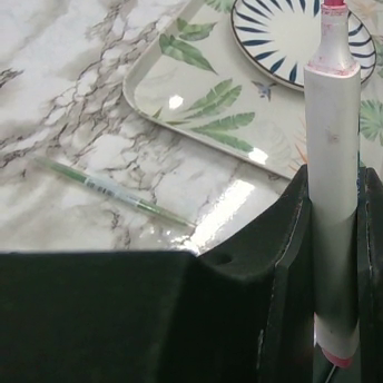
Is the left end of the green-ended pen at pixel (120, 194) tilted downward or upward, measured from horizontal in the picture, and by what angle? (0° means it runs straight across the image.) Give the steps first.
Ends: left (36, 157); right (194, 227)
Result: 24° upward
